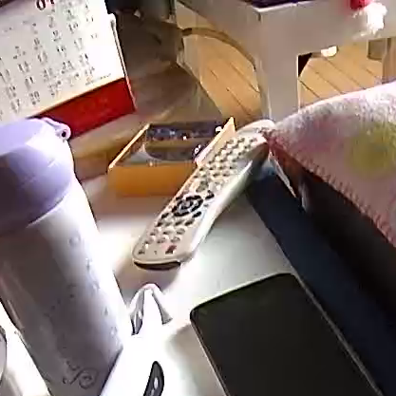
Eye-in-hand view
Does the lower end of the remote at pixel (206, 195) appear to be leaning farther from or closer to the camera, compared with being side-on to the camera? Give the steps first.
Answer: Ends: lower (147, 272); upper (269, 121)
Axis, upper to lower (right, down, forward): x=-0.47, y=0.63, z=-0.62
Result: Closer.
